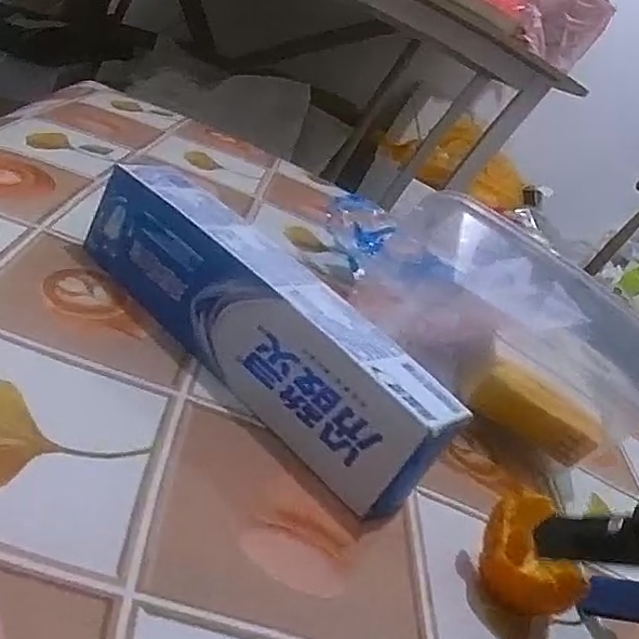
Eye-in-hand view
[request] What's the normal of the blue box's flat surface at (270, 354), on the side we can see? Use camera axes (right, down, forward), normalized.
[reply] (-0.56, 0.00, -0.83)
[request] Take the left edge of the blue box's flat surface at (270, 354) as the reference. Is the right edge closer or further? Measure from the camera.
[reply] closer
